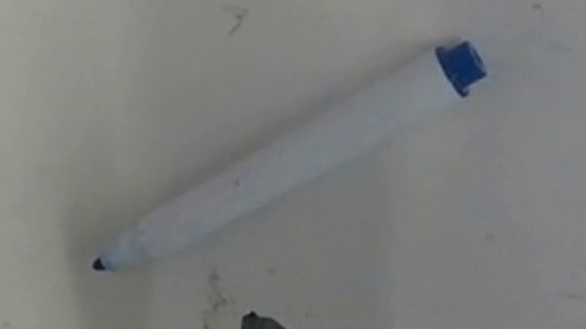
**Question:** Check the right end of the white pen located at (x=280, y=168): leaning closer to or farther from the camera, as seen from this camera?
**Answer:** Closer

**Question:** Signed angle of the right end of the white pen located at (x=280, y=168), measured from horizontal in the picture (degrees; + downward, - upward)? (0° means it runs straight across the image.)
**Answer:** -28

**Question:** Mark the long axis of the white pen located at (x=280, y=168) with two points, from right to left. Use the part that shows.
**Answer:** (x=482, y=59) and (x=94, y=269)

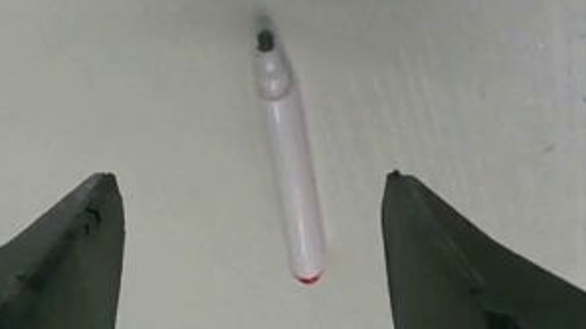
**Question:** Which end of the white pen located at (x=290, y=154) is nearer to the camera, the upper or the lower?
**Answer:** Upper

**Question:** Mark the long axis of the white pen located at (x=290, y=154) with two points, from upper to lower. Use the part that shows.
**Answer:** (x=267, y=28) and (x=314, y=283)

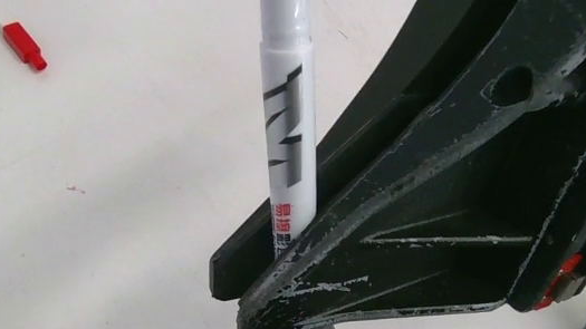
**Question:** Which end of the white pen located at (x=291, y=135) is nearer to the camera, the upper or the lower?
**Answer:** Upper

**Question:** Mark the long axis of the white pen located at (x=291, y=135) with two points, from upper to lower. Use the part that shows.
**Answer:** (x=289, y=0) and (x=293, y=255)

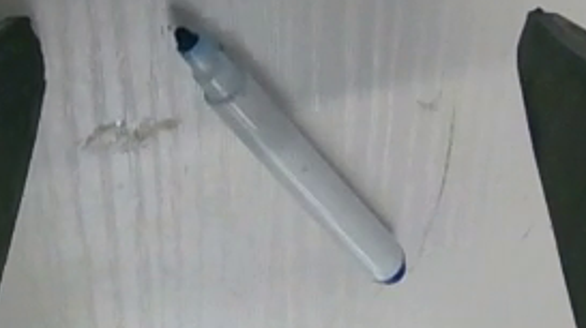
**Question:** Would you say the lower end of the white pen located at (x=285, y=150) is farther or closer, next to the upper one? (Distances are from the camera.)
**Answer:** Farther

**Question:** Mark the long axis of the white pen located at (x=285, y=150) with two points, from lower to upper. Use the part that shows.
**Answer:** (x=402, y=277) and (x=174, y=30)

